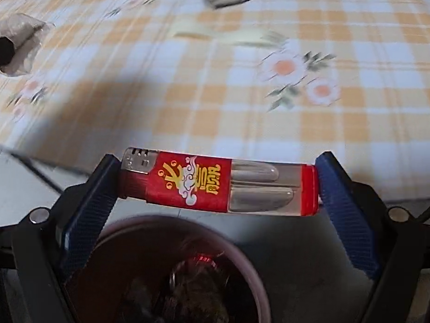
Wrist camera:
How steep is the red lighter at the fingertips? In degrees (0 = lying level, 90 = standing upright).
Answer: 13 degrees
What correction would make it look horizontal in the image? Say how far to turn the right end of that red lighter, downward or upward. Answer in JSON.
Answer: {"turn": "up", "degrees": 7}
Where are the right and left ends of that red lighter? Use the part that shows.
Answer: 319,193 and 120,169
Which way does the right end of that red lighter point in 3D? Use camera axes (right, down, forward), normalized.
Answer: (0.99, 0.12, -0.02)
